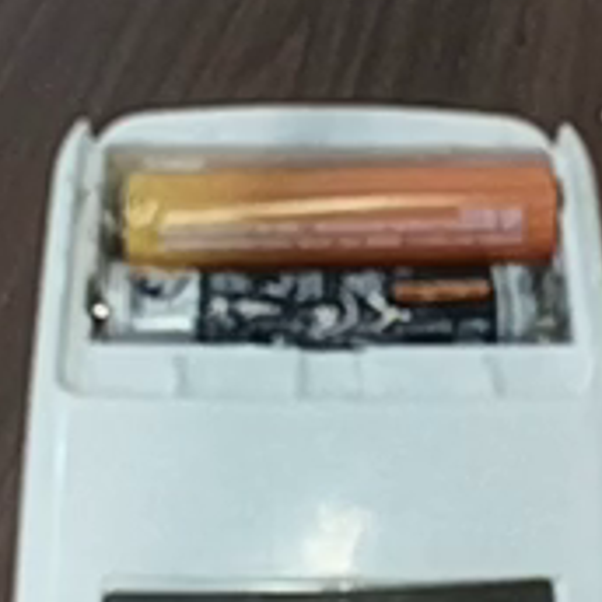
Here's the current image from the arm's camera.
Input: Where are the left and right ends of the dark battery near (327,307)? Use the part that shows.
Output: (96,306) and (558,304)
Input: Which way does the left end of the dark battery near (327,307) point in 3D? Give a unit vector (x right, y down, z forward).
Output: [-1.00, 0.00, -0.03]
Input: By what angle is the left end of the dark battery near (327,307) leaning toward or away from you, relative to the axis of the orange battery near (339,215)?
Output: 2 deg toward.
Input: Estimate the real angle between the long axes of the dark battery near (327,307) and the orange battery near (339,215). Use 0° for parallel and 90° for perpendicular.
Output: 2 deg.
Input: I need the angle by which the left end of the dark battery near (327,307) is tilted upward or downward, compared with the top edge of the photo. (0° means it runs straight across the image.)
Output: 0 deg.
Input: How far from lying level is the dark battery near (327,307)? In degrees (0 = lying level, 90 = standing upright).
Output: 30 deg.
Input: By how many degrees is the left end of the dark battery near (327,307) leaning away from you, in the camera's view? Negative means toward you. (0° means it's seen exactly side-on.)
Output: -3
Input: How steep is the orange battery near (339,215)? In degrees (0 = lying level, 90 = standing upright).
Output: 27 deg.
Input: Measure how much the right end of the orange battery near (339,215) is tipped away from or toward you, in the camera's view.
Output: 2 deg away.
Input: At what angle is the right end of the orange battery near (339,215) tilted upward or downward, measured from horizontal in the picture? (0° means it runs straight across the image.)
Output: 2 deg up.
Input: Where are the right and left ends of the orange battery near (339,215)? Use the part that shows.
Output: (558,209) and (120,221)
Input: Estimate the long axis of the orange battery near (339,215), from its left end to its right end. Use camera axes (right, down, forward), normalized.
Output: [1.00, -0.03, 0.00]
